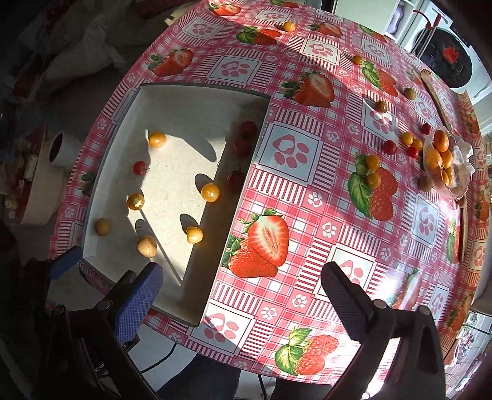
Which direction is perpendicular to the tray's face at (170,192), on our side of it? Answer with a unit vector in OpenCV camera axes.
x=-0.07, y=-0.15, z=-0.99
